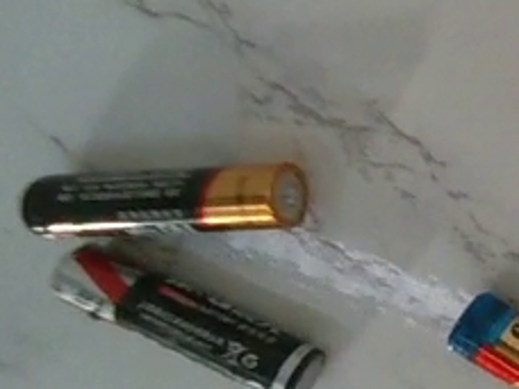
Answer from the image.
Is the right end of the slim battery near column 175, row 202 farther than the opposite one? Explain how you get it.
Ends: right column 308, row 195; left column 21, row 209
Axis, left to right (right, down, forward): (0.82, -0.04, -0.58)
Result: No

